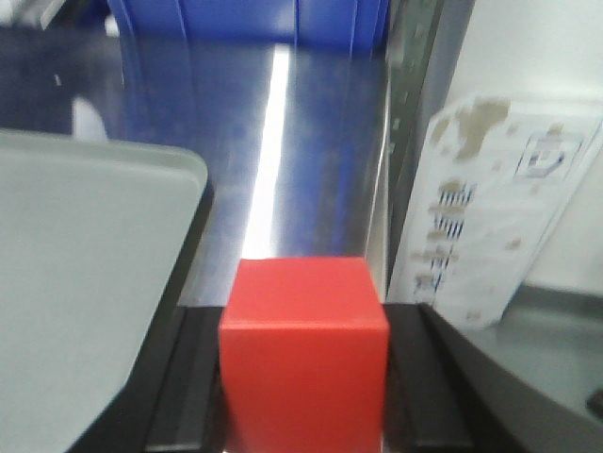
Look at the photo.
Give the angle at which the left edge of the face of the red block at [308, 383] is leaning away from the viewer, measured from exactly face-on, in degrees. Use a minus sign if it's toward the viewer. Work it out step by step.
Normal (right, down, forward): (0.04, 0.39, -0.92)
Result: -4

